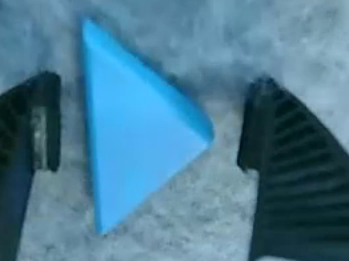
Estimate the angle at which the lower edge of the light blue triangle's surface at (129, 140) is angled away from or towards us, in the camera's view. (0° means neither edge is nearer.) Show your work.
Normal (right, down, forward): [0.05, 0.57, -0.82]
Result: 35° away from us
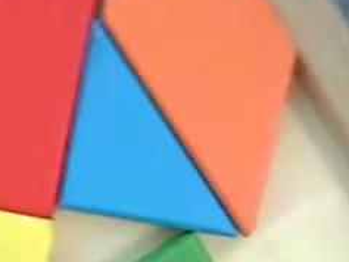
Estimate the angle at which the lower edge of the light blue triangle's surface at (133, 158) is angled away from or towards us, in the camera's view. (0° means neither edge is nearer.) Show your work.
Normal (right, down, forward): [0.07, -0.03, -1.00]
Result: 0°
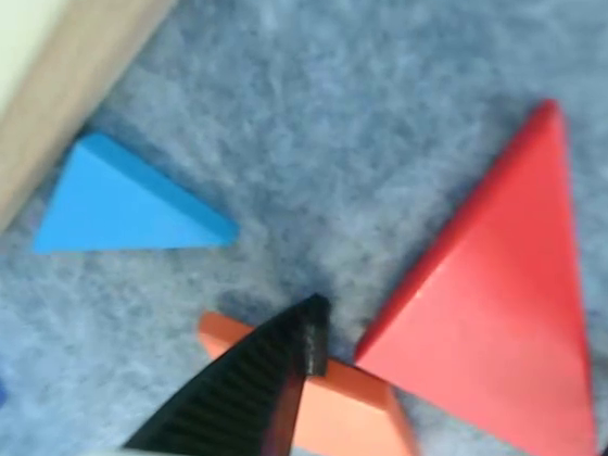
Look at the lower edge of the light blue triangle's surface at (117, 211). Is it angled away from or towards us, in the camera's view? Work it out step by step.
Normal (right, down, forward): [-0.22, 0.54, -0.81]
Result: Away from us
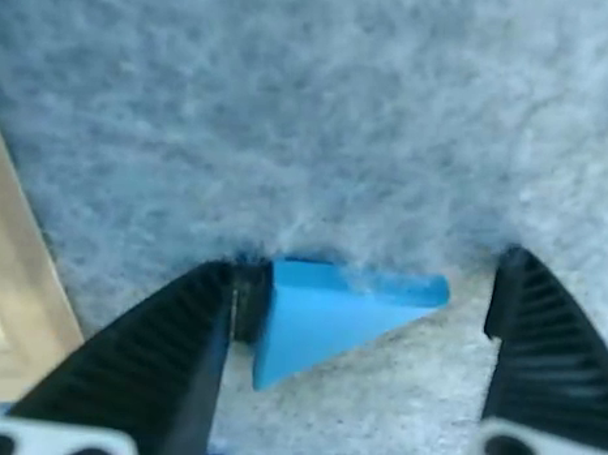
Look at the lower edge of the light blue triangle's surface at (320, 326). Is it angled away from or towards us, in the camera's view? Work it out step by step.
Normal (right, down, forward): [0.11, 0.69, -0.72]
Result: Away from us
